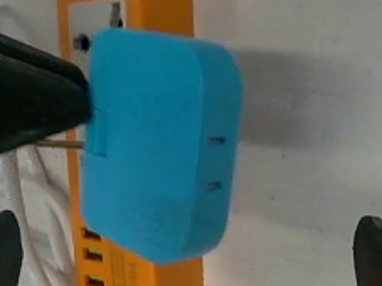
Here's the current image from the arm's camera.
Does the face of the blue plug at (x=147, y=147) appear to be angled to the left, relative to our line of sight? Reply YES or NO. YES
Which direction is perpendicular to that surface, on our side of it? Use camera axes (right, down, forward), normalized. x=-0.70, y=0.04, z=-0.72
